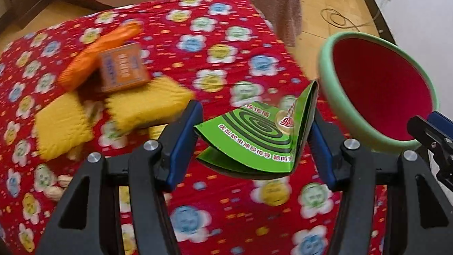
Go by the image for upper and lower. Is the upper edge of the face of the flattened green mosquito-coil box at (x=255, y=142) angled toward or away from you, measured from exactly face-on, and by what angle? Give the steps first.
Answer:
Normal (right, down, forward): [0.22, -0.68, -0.70]
Result: away by 41 degrees
